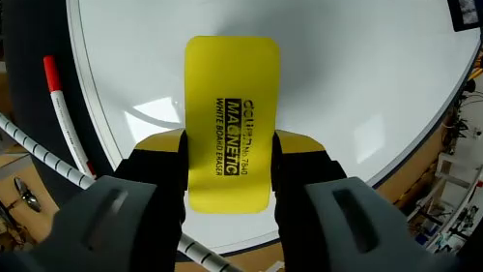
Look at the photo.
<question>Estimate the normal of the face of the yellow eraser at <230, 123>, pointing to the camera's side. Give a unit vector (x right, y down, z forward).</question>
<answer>x=0.07, y=0.34, z=-0.94</answer>
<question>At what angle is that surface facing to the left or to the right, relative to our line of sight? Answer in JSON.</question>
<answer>{"direction": "right", "degrees": 1}</answer>
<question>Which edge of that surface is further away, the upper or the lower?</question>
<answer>lower</answer>
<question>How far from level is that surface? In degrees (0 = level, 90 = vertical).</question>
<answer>4 deg</answer>
